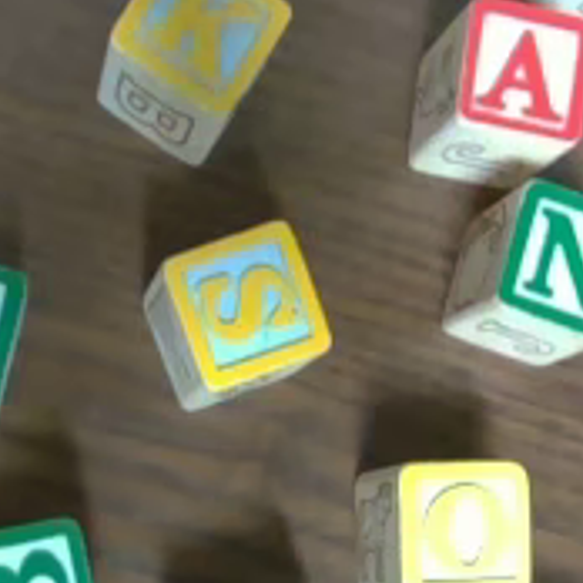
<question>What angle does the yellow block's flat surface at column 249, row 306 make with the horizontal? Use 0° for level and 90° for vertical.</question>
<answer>1 degree.</answer>
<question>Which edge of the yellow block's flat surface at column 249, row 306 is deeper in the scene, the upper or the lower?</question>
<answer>Upper.</answer>
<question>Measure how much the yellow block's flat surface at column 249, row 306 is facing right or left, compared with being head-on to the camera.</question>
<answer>Right by 13 degrees.</answer>
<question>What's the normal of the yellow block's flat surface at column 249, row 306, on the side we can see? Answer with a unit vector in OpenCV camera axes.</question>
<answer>x=0.26, y=-0.23, z=-0.94</answer>
